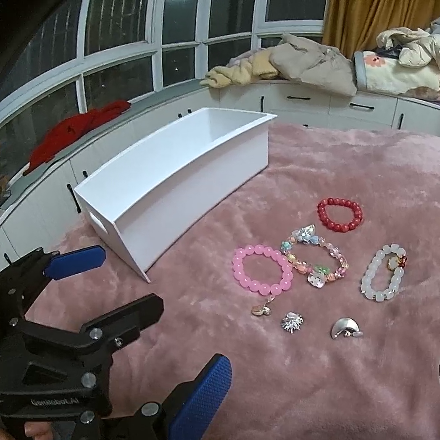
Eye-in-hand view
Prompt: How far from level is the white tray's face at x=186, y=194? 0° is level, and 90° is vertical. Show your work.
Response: Normal (right, down, forward): (0.73, 0.36, -0.57)
Up: (-0.24, -0.77, -0.59)
Result: 83°

